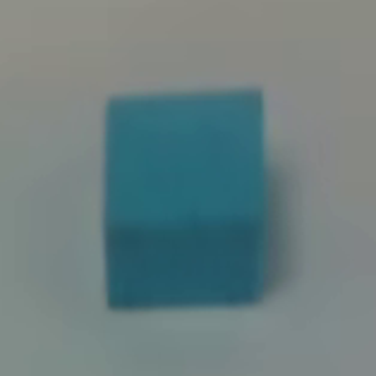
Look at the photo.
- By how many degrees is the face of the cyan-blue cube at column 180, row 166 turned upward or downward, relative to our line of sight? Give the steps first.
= Normal (right, down, forward): [0.02, -0.61, -0.79]
Result: up by 39 degrees
